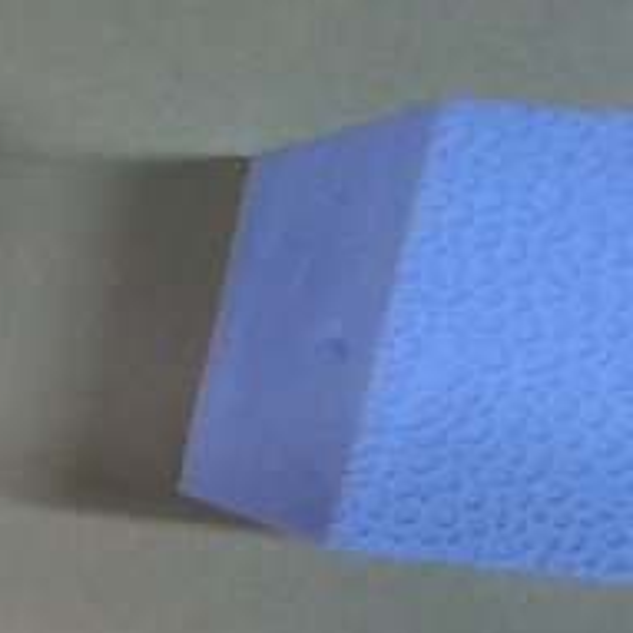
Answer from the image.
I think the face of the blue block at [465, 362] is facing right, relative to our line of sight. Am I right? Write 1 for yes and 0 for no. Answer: 1
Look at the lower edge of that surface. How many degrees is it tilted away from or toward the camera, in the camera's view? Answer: Away by 4 degrees.
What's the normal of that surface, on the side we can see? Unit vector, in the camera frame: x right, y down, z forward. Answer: (0.40, 0.02, -0.92)
